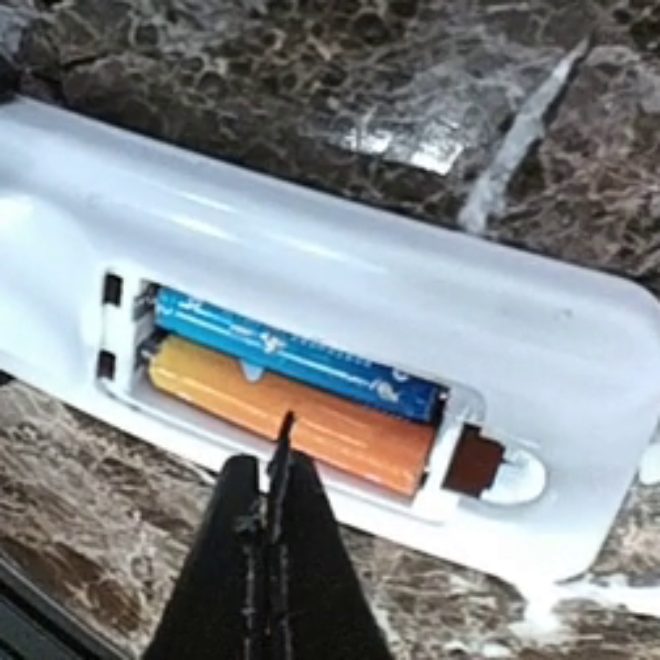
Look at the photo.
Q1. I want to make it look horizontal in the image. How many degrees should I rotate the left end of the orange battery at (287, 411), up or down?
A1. turn it 22 degrees down

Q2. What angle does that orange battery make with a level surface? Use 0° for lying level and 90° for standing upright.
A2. 2 degrees

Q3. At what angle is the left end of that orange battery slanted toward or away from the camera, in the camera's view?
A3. 15 degrees away from the camera

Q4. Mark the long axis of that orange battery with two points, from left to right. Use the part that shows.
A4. (150, 354) and (426, 463)

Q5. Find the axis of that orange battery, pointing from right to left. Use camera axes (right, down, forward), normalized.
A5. [-0.91, -0.34, 0.24]

